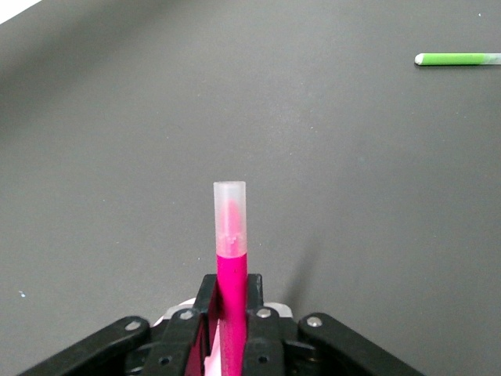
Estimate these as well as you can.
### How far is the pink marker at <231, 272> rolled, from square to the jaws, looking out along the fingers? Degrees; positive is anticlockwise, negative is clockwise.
0

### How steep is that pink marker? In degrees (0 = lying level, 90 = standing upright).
33 degrees

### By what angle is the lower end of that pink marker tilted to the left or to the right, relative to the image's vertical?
to the right by 1 degree

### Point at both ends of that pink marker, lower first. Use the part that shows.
<234, 375> and <230, 181>

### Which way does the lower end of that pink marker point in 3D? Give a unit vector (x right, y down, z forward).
(0.02, 1.00, 0.03)

